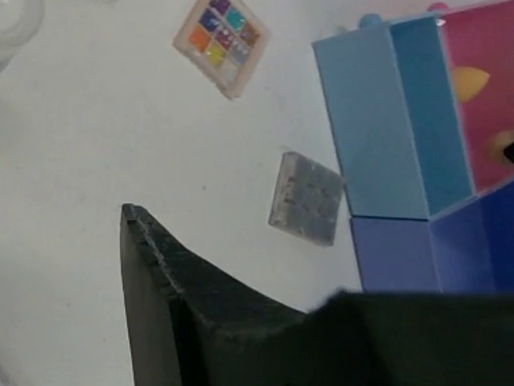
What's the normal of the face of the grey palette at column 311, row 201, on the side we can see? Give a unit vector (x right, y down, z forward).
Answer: x=0.71, y=-0.01, z=-0.70
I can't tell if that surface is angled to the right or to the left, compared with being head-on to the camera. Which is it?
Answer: to the right
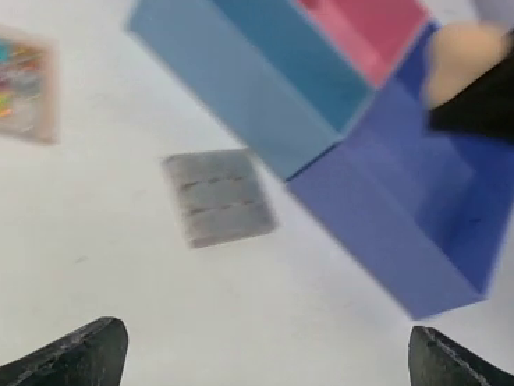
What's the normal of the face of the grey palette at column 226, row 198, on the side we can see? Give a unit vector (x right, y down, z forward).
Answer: x=0.50, y=-0.40, z=-0.77
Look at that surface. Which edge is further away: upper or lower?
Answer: the upper edge
